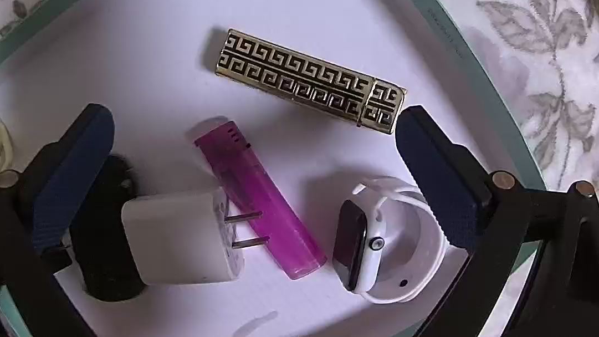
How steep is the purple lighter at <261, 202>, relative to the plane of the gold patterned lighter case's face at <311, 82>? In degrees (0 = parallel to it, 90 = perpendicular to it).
1 degree
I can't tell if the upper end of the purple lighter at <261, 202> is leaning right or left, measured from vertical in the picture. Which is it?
Left
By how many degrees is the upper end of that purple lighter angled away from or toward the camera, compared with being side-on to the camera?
Toward by 11 degrees
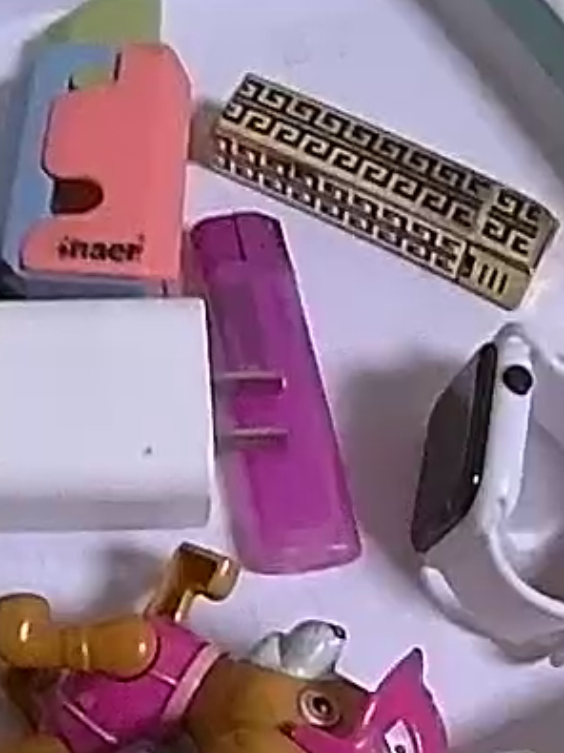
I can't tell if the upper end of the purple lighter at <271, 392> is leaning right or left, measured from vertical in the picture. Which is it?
Left
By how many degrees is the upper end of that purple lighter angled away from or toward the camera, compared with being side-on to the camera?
Away by 28 degrees
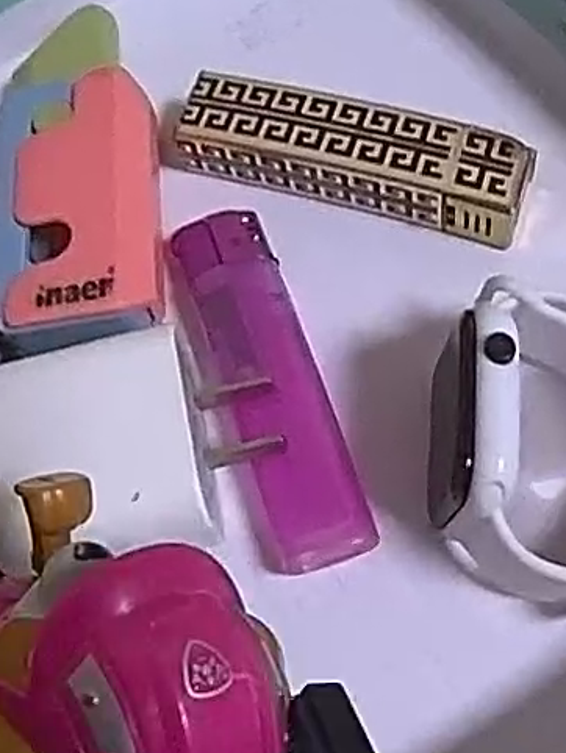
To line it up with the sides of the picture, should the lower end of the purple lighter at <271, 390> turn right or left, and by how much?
Turn it left by 20 degrees
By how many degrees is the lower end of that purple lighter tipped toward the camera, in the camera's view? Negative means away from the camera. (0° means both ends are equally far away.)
24
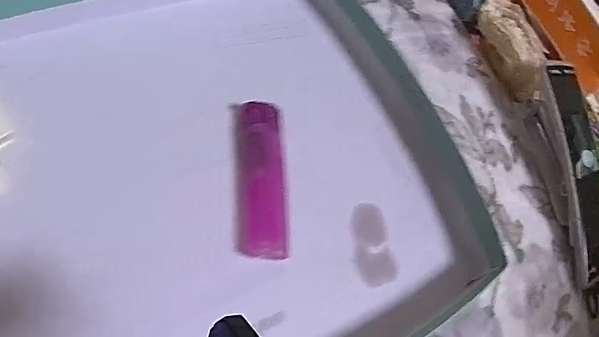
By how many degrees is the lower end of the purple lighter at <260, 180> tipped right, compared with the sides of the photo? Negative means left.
2
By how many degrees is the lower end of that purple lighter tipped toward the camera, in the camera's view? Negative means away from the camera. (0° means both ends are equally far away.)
26
